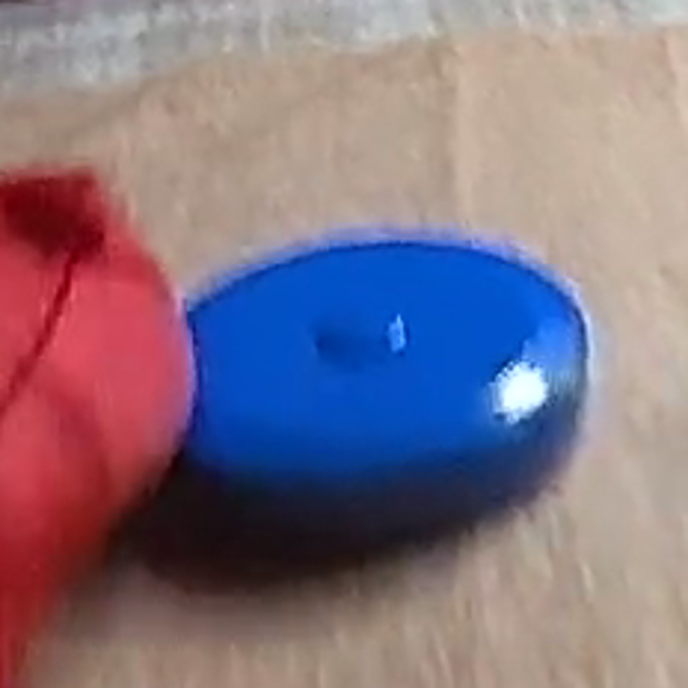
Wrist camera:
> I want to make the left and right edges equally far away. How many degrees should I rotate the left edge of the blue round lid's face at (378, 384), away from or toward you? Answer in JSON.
{"turn": "toward", "degrees": 3}
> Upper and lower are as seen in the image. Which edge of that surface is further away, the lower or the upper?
the upper edge
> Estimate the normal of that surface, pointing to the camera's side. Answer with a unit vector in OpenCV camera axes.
x=-0.05, y=-0.82, z=-0.58
